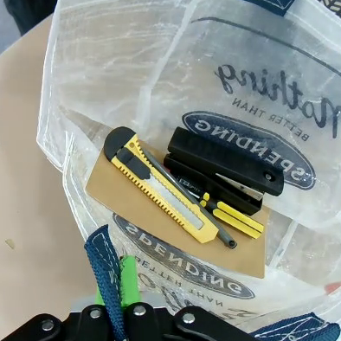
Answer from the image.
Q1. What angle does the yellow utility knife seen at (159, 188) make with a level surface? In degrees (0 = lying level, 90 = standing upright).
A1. 3°

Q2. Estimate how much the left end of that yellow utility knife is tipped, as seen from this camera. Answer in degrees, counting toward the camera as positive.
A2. 5

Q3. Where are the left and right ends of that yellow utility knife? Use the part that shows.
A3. (106, 137) and (212, 239)

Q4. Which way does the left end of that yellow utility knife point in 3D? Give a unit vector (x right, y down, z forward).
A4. (-0.71, -0.70, -0.07)

